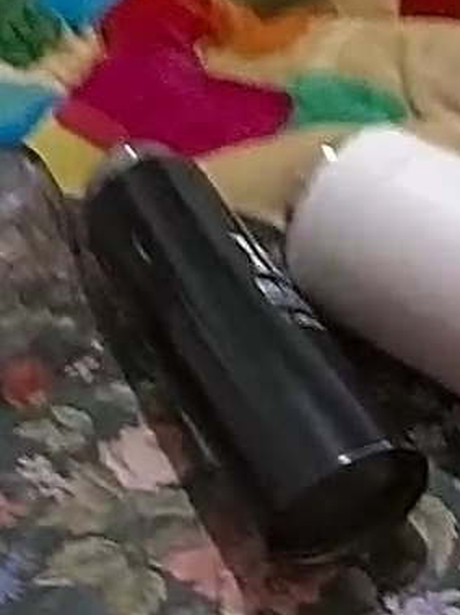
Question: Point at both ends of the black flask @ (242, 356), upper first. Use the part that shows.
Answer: (111, 168) and (377, 540)

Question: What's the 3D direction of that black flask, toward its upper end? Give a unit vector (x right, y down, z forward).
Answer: [-0.44, -0.60, 0.67]

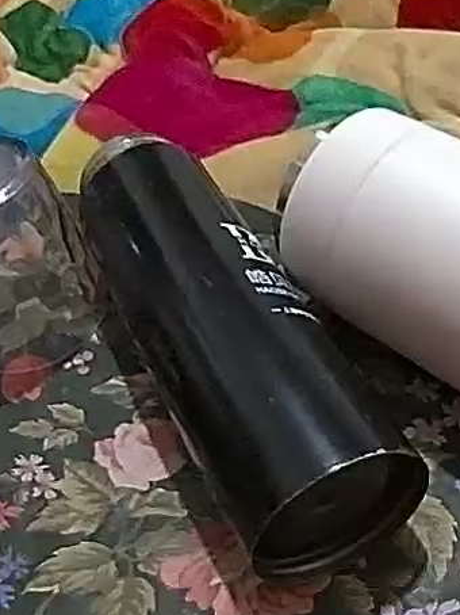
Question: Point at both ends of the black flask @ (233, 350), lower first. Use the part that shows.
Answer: (355, 559) and (116, 138)

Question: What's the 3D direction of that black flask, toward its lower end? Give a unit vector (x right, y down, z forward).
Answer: [0.38, 0.64, -0.67]

